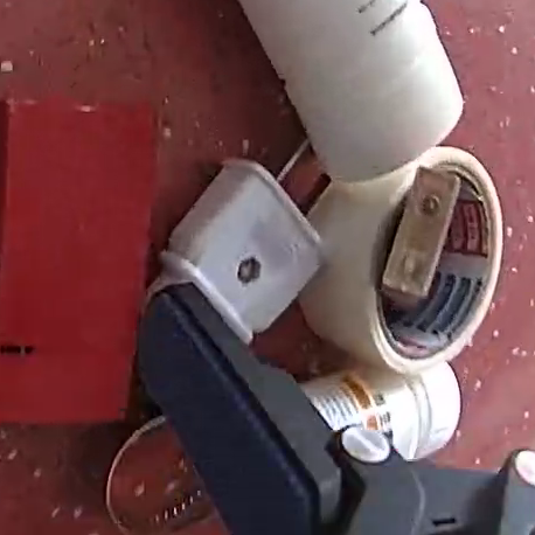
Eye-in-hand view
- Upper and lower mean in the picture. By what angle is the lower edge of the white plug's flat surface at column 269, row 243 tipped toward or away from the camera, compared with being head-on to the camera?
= 16° away
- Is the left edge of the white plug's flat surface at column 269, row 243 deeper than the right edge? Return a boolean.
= False
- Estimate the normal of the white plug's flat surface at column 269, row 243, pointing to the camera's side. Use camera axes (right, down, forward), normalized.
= x=0.47, y=0.28, z=-0.84
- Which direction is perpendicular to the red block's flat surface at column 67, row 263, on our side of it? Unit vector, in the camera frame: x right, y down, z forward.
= x=0.55, y=0.16, z=-0.82
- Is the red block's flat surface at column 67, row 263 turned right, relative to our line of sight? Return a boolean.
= True
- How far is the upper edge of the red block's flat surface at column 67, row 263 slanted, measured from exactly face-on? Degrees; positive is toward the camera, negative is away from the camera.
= 10
